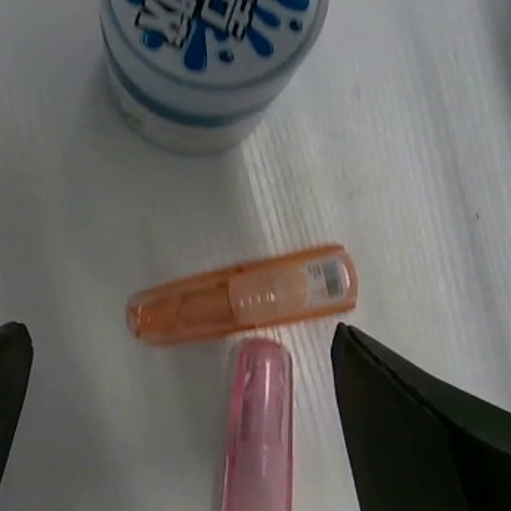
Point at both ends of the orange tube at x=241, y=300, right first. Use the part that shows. x=357, y=275 and x=128, y=325
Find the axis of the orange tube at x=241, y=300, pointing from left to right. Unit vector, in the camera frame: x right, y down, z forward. x=0.97, y=-0.21, z=0.14
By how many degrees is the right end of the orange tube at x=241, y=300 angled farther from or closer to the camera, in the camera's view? 6° farther.
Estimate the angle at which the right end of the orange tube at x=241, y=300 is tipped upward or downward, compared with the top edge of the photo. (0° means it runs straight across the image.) 12° up.
